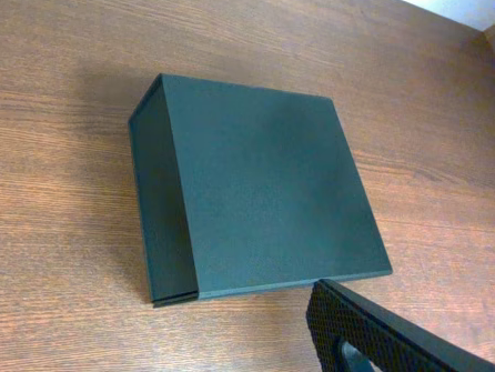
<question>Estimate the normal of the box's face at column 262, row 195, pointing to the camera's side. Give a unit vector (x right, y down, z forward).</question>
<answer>[0.60, -0.34, -0.72]</answer>
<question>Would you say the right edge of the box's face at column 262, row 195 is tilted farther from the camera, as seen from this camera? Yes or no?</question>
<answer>Yes</answer>
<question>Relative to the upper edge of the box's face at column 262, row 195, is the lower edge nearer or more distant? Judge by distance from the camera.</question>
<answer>Nearer</answer>
